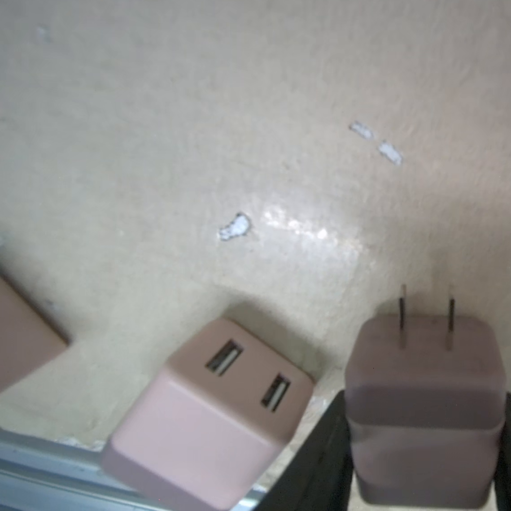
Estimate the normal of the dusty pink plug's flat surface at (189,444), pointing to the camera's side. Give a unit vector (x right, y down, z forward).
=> (-0.47, 0.33, -0.82)
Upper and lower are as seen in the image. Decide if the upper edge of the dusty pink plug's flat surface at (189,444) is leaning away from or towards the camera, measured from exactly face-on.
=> Towards.
